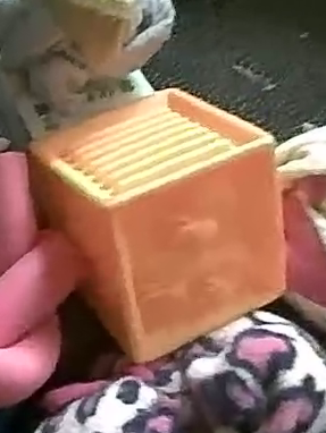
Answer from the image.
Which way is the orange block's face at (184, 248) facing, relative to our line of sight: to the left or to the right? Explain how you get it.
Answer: Normal (right, down, forward): [0.48, 0.38, -0.79]
Result: right
